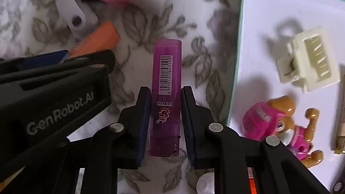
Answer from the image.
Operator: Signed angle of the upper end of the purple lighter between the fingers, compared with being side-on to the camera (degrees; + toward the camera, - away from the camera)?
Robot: 0
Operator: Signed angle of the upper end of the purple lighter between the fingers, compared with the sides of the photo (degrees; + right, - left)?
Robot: 1
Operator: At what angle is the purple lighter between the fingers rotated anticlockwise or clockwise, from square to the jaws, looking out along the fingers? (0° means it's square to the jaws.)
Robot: Clockwise by 1 deg
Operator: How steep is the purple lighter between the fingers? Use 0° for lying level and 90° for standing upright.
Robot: 5 deg
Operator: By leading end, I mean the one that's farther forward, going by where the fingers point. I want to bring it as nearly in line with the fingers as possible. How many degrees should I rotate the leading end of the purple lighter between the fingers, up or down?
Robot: Turn it down by 58 deg
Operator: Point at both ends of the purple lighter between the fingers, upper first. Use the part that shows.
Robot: (167,39) and (164,156)
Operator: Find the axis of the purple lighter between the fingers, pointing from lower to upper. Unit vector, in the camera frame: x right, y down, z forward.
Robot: (0.01, -1.00, 0.01)
